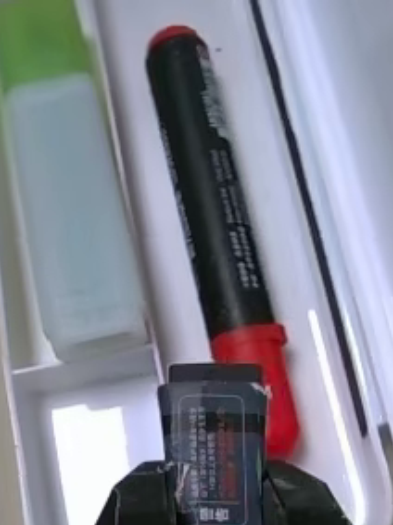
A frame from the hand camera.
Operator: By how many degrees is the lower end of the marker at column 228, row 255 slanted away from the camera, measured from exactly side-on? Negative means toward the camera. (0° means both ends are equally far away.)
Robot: -29
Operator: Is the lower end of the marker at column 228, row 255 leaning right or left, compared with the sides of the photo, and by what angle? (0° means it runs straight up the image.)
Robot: Right by 16 degrees.
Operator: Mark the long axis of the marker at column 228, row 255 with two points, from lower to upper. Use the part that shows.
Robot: column 285, row 457 and column 162, row 30
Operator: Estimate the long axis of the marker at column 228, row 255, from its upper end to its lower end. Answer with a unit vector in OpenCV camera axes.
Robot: x=0.25, y=0.86, z=-0.45
